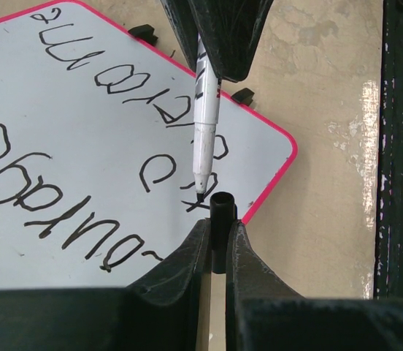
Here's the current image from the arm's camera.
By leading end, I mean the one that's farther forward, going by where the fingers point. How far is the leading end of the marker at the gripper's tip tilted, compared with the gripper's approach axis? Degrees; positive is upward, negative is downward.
57
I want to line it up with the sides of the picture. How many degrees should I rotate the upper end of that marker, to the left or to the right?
Turn it left by 2°.
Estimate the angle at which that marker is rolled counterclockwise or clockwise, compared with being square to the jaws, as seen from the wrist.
CW by 3°.
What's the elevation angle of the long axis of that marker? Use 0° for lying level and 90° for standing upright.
22°.
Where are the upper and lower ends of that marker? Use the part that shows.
<207, 38> and <202, 201>
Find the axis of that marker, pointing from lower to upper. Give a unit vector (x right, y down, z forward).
x=0.03, y=-0.96, z=-0.27
